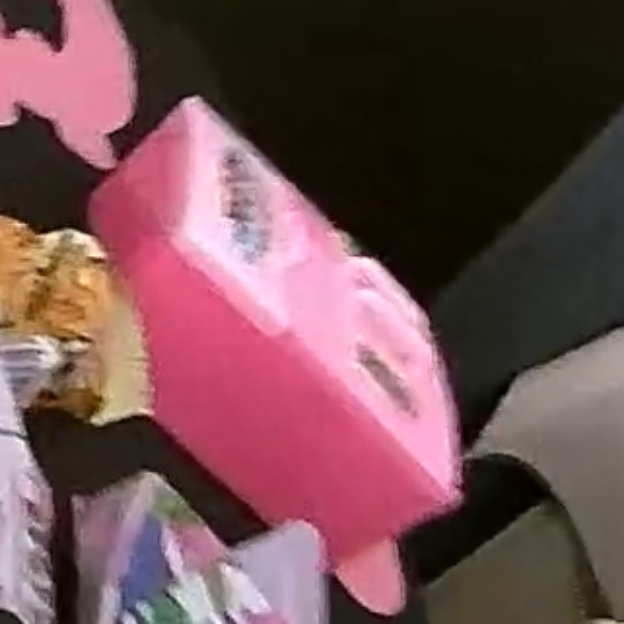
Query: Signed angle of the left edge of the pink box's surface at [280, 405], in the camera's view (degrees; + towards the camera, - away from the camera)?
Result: 1
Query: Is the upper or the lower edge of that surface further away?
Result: The lower edge
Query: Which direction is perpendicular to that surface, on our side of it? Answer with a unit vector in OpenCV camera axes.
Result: [0.05, 0.58, -0.82]
